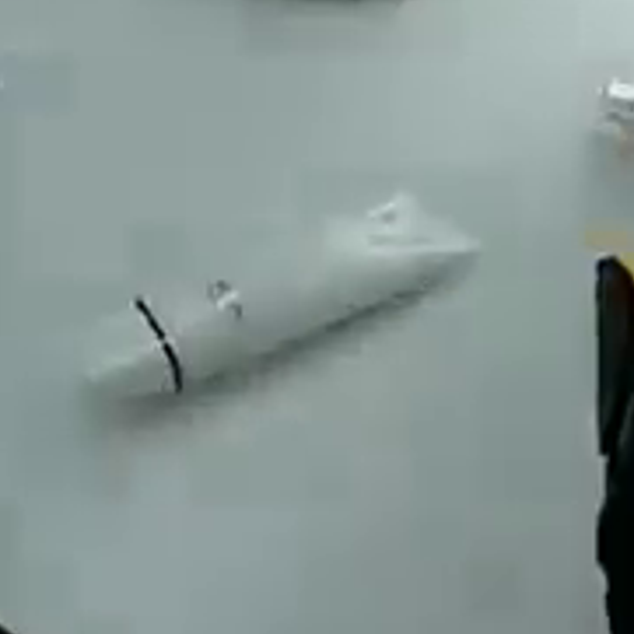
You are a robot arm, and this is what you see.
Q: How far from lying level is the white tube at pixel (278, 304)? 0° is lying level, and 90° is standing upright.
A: 7 deg.
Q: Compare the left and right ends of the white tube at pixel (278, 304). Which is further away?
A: Right.
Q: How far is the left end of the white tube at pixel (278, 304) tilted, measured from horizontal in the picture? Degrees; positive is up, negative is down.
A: -23
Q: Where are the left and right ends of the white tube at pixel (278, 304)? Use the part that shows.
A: (88, 373) and (462, 217)
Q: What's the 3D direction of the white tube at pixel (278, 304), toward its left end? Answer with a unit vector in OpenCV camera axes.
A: (-0.81, 0.38, -0.44)
